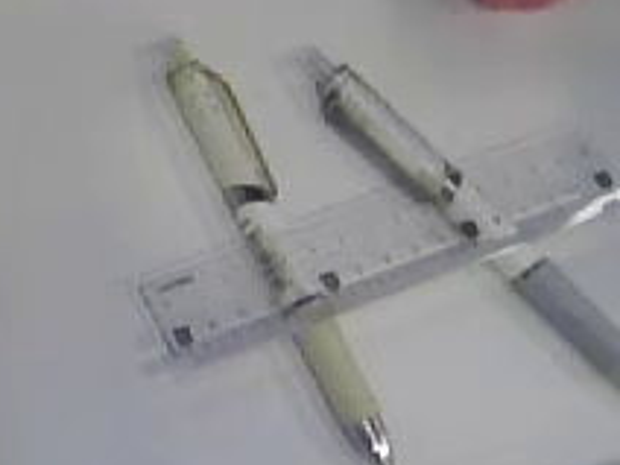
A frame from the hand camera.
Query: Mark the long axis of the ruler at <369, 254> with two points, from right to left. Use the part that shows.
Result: <611, 151> and <157, 344>
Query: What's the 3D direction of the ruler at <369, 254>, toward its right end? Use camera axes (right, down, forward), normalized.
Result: (0.74, -0.31, 0.60)
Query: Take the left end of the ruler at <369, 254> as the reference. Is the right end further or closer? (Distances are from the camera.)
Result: further
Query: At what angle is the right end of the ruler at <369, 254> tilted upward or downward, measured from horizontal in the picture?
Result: up by 23 degrees
